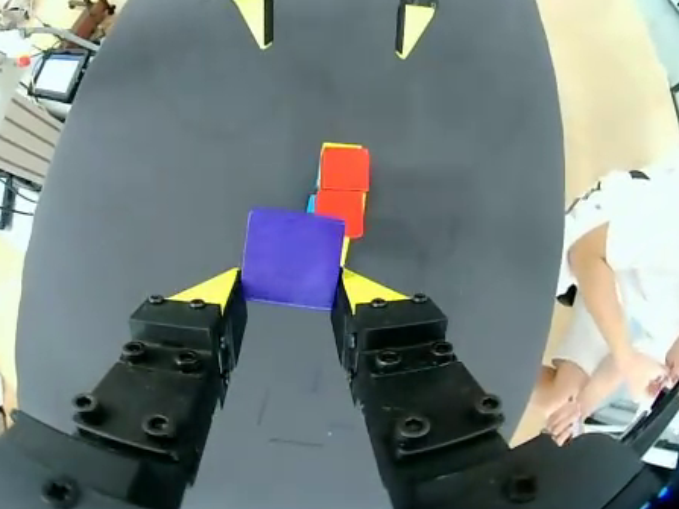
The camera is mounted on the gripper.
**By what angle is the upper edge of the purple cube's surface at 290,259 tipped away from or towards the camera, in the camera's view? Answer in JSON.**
{"direction": "towards", "degrees": 13}

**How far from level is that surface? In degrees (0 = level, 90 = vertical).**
12 degrees.

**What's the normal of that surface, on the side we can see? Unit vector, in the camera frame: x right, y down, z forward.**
[0.09, 0.21, -0.97]

